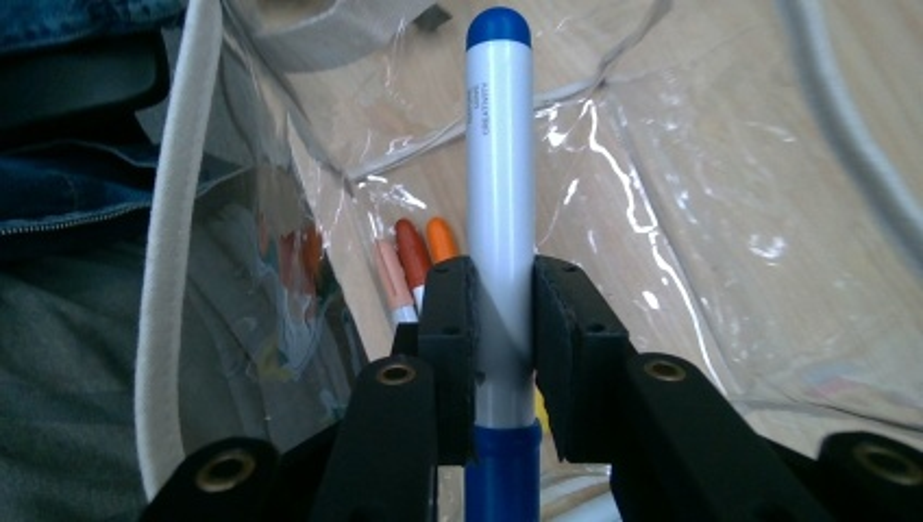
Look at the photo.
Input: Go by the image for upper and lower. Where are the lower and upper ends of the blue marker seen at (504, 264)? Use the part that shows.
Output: (508, 521) and (499, 9)
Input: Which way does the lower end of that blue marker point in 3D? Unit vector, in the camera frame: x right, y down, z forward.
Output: [0.00, 0.99, -0.14]
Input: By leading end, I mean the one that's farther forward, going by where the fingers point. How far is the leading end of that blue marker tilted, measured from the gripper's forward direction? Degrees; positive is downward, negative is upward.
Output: -64
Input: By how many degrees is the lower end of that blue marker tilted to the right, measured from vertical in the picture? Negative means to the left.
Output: 1
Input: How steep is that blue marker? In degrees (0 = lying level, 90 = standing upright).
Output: 2°
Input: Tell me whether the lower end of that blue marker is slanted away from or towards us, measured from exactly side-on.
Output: towards
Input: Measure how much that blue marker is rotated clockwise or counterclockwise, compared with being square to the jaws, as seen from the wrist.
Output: CCW by 1°
